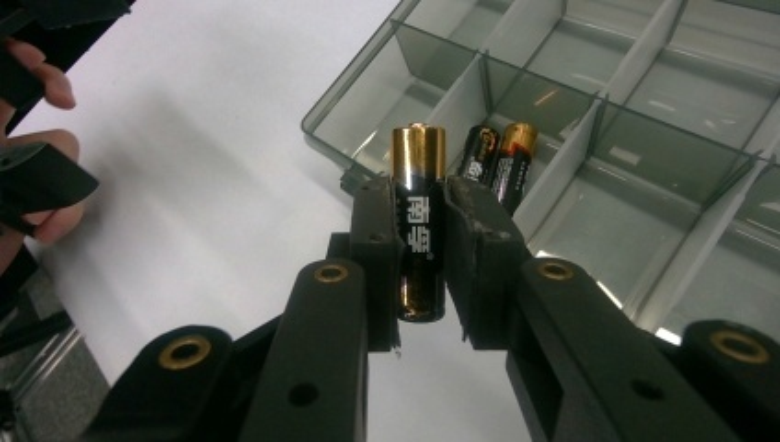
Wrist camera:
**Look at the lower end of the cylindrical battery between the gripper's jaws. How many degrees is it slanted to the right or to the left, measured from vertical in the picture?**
1 deg to the right

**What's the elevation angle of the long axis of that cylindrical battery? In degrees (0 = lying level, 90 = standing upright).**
29 deg

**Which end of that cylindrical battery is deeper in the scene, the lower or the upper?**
the lower end

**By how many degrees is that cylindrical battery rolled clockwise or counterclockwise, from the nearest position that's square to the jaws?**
2 deg counterclockwise

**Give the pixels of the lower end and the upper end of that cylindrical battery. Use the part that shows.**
(423, 321) and (418, 124)

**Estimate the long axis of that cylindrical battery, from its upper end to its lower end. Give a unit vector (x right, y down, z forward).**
[0.04, 0.99, 0.15]

